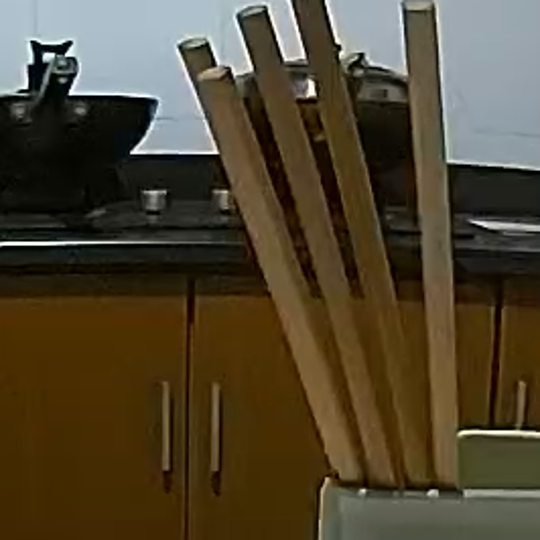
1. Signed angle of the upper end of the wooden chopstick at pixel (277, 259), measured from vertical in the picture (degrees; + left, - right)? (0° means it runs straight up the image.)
19
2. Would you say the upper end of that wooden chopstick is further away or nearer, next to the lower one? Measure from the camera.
Nearer
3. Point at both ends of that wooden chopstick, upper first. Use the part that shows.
(197, 36) and (351, 485)
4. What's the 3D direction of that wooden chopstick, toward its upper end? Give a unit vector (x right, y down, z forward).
(-0.28, -0.85, -0.44)
